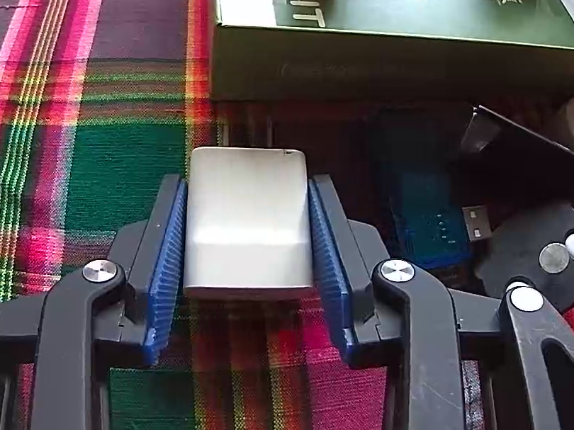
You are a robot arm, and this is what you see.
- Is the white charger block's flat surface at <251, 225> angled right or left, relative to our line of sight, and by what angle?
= right by 4°
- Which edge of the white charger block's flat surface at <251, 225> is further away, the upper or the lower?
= upper
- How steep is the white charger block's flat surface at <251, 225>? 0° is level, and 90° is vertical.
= 3°
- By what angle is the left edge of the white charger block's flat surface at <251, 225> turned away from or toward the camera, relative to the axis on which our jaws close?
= toward by 2°
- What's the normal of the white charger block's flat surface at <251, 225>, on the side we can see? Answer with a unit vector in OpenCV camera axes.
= (0.14, -0.35, -0.93)
